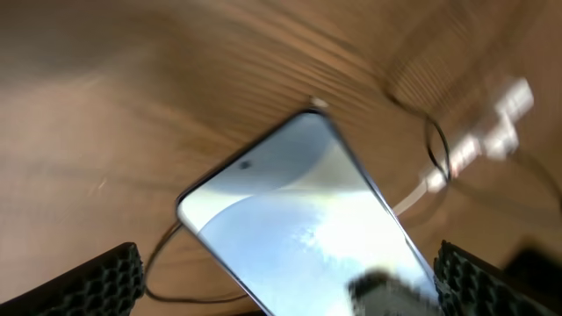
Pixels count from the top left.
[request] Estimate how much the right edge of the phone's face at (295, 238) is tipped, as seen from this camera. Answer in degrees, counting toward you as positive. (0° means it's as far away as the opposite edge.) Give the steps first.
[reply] Normal (right, down, forward): (0.04, 0.29, -0.96)
Result: -5
